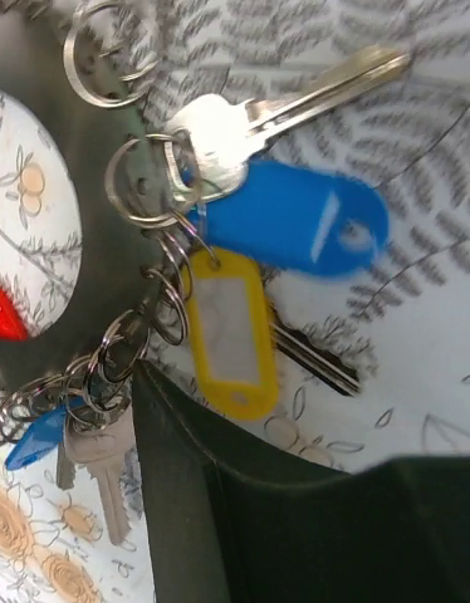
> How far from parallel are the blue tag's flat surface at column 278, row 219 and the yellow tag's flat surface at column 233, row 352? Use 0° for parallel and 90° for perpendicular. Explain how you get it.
Normal (right, down, forward): (-0.39, 0.16, -0.91)
Other normal: (-0.34, 0.27, -0.90)
Result: 7°
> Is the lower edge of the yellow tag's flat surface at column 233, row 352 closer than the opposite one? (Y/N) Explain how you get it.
Normal (right, down, forward): (-0.34, 0.27, -0.90)
Result: N
